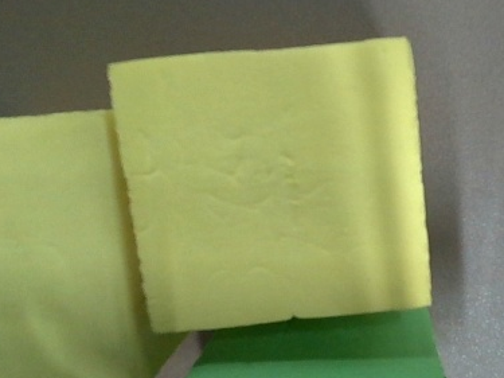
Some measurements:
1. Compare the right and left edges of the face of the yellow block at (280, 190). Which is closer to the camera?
right
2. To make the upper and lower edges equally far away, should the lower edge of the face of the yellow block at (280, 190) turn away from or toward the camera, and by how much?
turn it toward the camera by 6°
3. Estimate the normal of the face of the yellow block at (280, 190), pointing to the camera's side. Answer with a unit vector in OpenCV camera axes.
[-0.22, 0.10, -0.97]
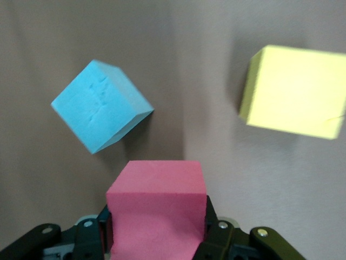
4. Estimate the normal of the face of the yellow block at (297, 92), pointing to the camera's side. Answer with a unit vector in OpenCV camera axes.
[-0.21, 0.17, -0.96]
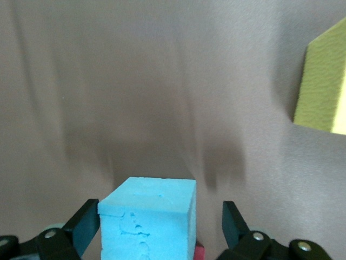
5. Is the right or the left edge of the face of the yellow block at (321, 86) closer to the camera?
right
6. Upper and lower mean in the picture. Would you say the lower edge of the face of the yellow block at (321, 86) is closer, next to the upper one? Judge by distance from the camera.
yes
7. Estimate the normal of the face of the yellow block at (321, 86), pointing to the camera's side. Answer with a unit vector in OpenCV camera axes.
[-0.97, -0.13, 0.22]
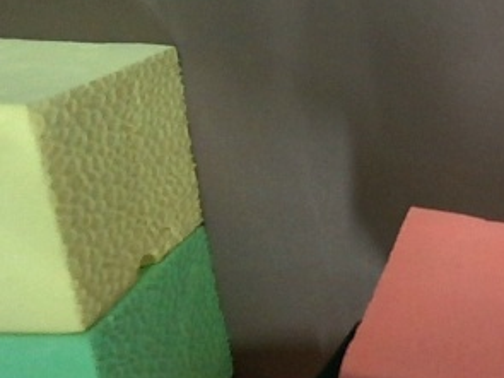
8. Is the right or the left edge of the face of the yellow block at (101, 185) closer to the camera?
left
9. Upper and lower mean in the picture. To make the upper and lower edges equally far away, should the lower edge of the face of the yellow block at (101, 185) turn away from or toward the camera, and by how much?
turn it toward the camera by 6°
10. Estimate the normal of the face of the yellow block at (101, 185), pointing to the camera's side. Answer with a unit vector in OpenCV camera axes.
[0.91, 0.05, -0.41]
